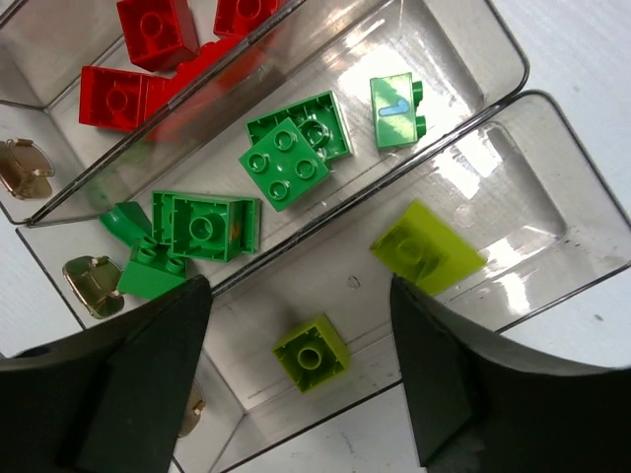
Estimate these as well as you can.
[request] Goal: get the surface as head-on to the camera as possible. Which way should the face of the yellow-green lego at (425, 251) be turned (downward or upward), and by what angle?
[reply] turn it up by 15°
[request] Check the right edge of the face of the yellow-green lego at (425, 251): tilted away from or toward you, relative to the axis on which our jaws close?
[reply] toward
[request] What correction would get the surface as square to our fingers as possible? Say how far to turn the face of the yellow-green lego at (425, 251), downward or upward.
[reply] turn it down by 37°
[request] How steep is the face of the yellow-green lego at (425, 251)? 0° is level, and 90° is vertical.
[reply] 7°
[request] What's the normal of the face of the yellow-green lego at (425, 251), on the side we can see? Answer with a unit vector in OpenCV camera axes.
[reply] x=-0.27, y=0.22, z=-0.94
